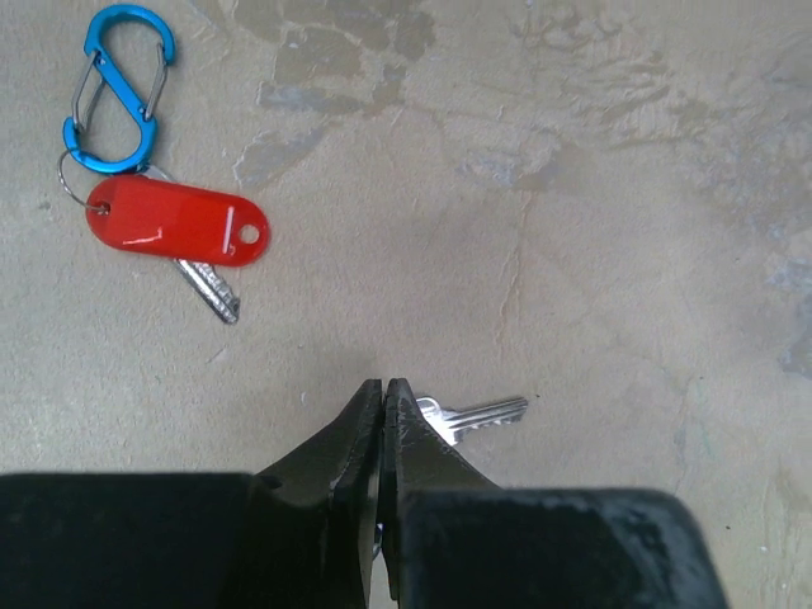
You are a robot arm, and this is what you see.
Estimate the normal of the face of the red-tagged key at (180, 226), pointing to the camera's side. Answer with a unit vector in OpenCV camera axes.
[0.39, -0.04, -0.92]
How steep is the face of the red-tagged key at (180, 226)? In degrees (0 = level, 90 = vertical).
6°.
